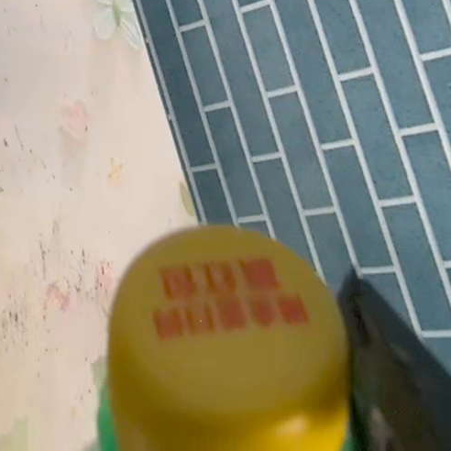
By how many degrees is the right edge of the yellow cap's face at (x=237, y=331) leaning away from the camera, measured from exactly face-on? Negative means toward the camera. 7
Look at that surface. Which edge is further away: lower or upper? Upper
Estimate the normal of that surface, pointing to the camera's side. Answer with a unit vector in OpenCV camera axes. x=0.09, y=-0.57, z=-0.82
